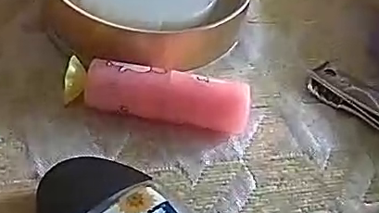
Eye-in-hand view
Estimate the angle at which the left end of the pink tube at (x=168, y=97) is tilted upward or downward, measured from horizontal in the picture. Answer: Up by 11 degrees
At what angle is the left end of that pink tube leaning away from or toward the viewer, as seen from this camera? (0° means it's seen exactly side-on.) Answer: Toward by 1 degree
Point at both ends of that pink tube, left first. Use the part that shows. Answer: (x=85, y=81) and (x=250, y=113)
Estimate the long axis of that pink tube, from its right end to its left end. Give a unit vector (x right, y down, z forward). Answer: [-0.98, -0.19, -0.04]
